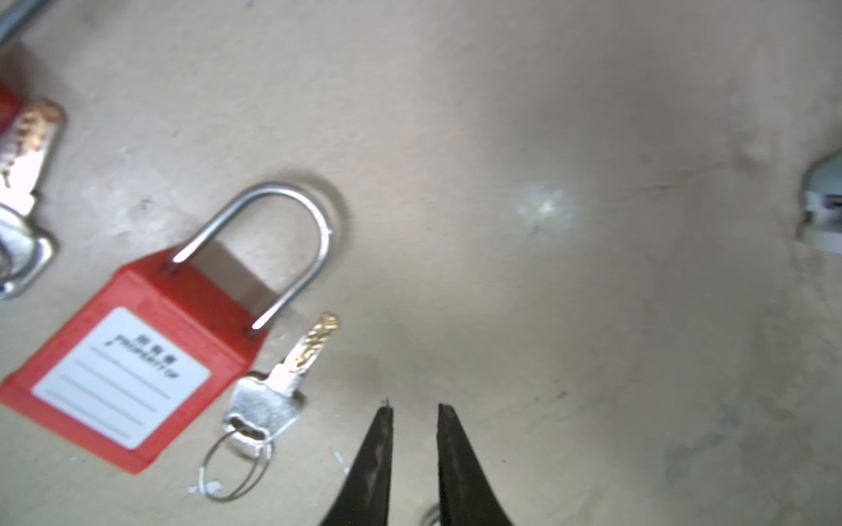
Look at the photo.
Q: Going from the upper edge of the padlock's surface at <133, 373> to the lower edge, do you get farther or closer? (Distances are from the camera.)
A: farther
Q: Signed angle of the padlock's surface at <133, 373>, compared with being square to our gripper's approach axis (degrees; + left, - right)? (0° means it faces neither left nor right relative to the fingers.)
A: -13
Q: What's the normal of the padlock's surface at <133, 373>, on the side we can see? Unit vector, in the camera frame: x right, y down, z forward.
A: (0.24, 0.26, -0.94)
